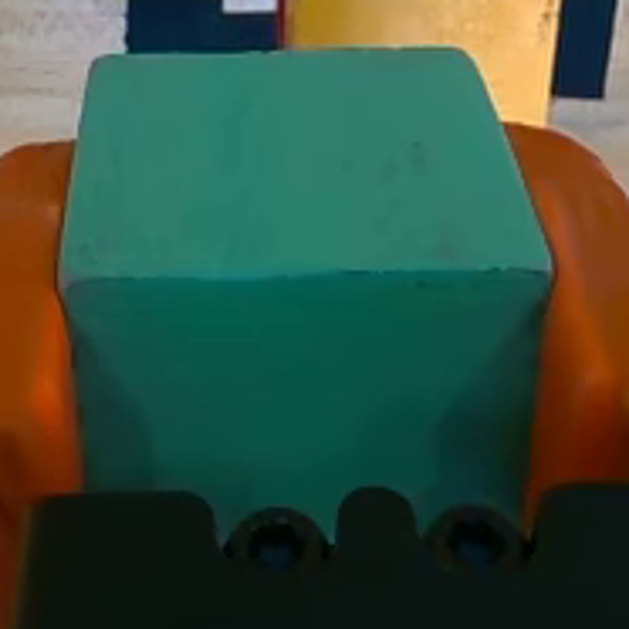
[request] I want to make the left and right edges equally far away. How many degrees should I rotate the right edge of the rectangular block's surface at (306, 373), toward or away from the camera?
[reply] Turn it 4 degrees toward the camera.
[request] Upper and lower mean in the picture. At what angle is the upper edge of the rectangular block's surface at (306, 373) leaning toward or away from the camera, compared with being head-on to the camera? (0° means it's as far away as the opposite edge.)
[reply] 38 degrees toward.
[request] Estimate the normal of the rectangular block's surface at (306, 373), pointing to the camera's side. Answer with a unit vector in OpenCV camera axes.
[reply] x=0.06, y=0.59, z=-0.81
